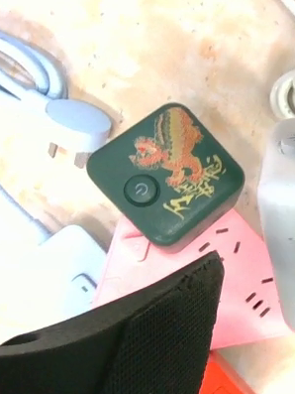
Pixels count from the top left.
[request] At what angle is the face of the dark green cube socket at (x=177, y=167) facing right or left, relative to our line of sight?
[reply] 3° left
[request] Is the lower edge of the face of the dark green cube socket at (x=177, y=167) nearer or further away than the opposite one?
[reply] nearer
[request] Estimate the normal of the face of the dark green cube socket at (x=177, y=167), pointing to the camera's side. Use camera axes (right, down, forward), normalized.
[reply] x=-0.12, y=-0.19, z=-0.97
